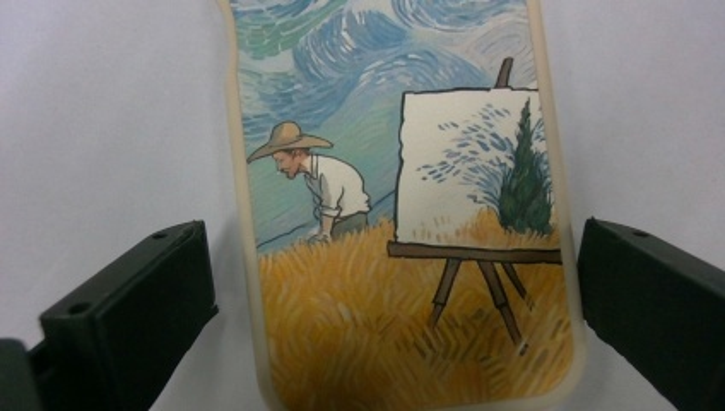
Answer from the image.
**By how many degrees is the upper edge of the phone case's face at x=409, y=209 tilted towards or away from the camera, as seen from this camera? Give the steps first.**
Normal (right, down, forward): (-0.03, -0.06, -1.00)
Result: 3° away

